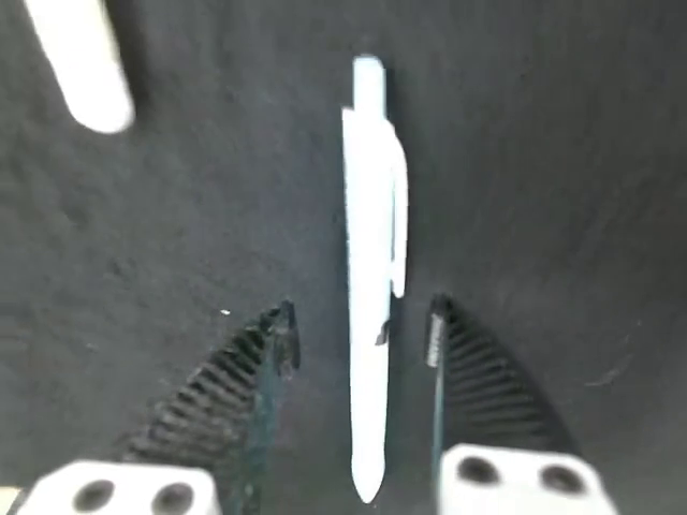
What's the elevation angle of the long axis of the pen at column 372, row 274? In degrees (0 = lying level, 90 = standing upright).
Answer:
2°.
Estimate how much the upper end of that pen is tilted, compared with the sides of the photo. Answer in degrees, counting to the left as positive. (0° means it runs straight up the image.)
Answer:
-1
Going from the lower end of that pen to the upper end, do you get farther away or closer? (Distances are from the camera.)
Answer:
Closer.
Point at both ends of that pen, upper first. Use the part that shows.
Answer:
column 376, row 55 and column 368, row 502
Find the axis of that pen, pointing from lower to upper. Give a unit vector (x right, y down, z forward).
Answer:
(-0.01, -0.87, -0.49)
